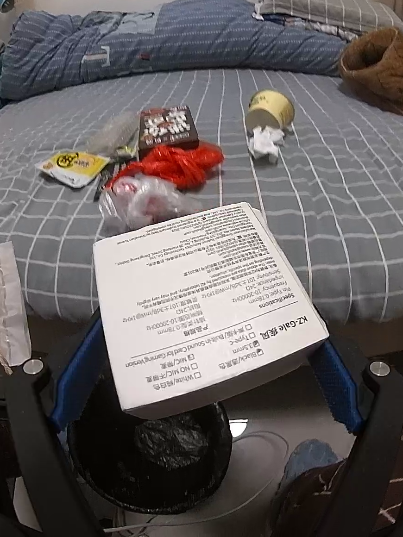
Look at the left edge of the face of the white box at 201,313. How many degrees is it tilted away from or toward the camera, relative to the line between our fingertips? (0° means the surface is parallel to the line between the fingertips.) away by 1 degree
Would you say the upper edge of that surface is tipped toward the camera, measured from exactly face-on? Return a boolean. false
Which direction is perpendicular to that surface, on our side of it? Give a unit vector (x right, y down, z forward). (-0.04, -0.56, -0.83)
